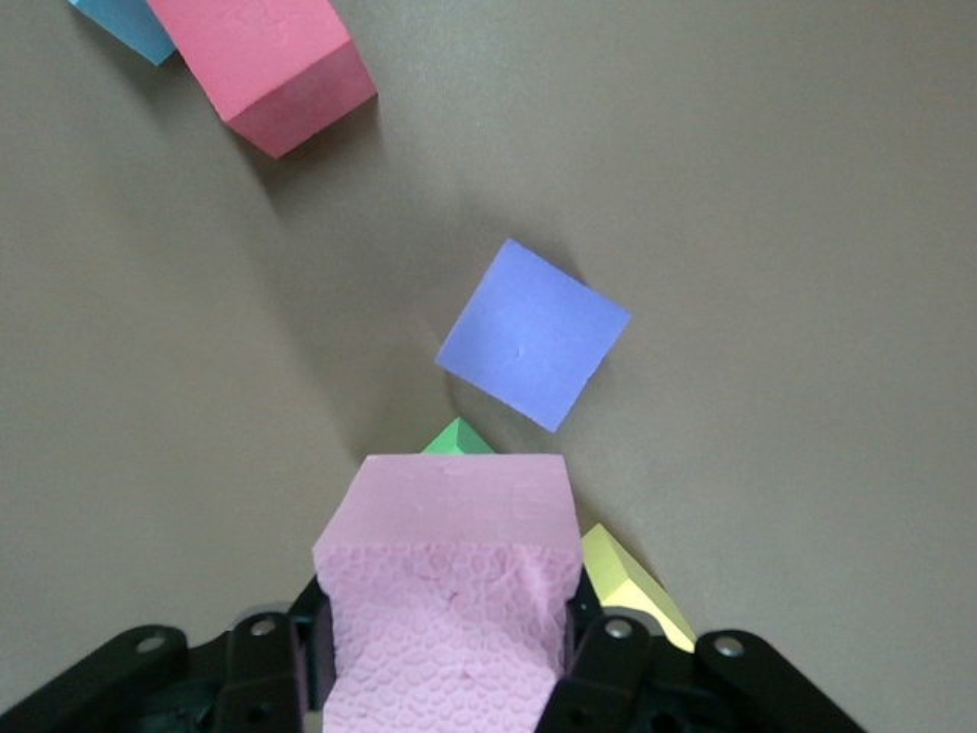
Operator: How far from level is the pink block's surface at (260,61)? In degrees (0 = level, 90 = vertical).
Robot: 1°
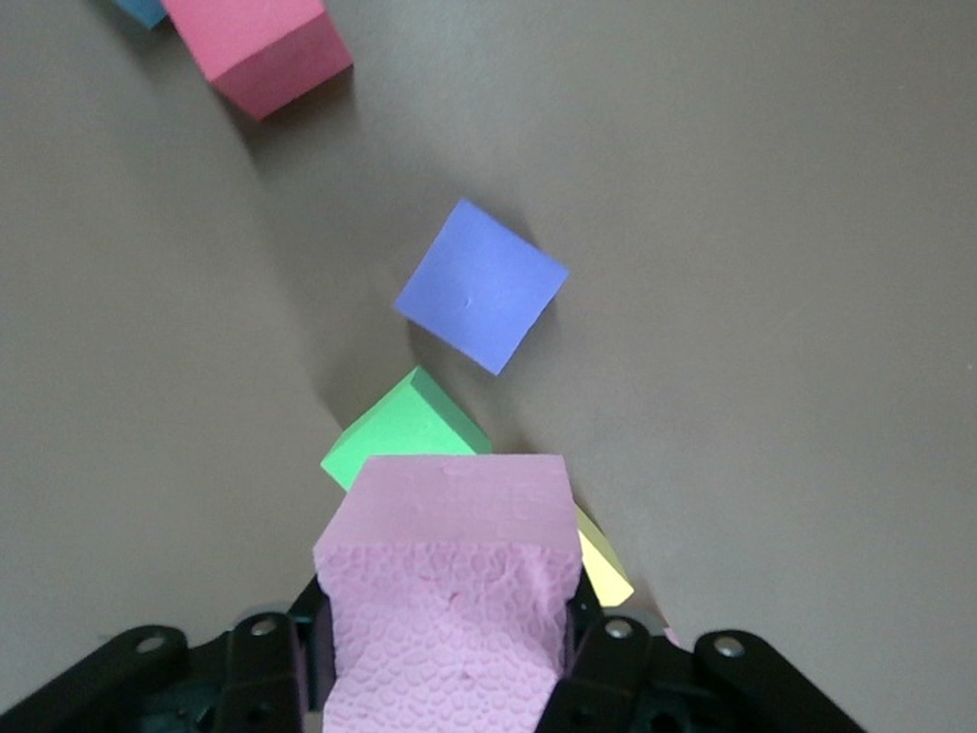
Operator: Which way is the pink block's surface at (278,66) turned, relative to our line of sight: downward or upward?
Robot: down
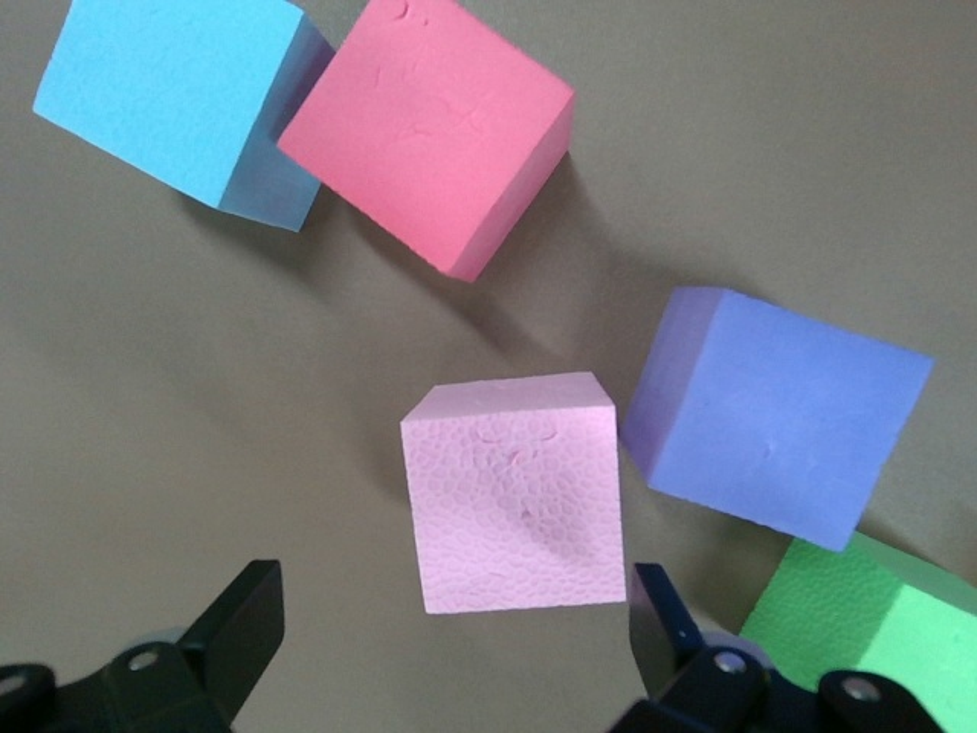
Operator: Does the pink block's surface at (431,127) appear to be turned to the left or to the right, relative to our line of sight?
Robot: left
